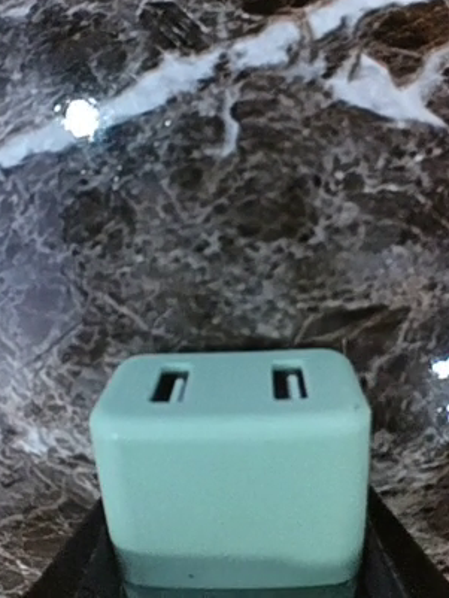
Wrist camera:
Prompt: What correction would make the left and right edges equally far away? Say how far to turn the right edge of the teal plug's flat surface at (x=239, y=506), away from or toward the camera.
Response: Turn it 2° away from the camera

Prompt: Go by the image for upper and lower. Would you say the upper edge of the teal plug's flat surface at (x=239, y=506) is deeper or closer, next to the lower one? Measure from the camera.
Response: Closer

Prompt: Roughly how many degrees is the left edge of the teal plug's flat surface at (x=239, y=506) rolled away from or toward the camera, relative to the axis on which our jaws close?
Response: 2° away from the camera

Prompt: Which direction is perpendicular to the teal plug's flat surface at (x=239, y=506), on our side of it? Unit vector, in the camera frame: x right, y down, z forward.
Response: [-0.05, 0.23, -0.97]

